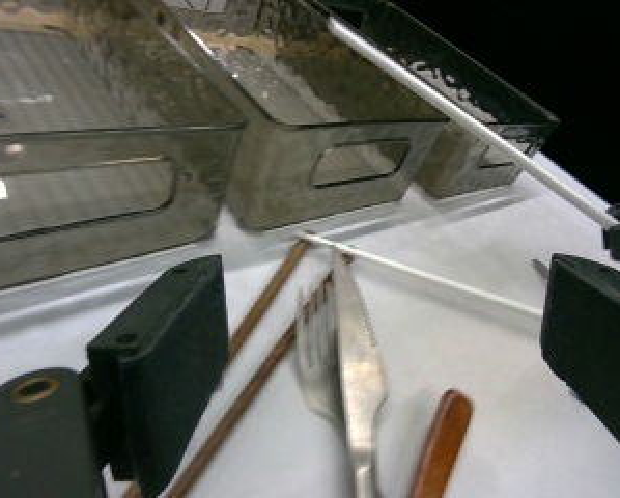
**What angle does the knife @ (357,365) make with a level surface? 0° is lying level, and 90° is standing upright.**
3 degrees

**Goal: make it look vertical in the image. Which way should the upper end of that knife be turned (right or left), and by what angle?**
turn it 6 degrees right

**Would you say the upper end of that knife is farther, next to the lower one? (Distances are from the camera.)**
yes

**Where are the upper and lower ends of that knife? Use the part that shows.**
(344,248) and (371,497)

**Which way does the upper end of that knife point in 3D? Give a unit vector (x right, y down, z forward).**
(-0.03, -0.73, 0.68)

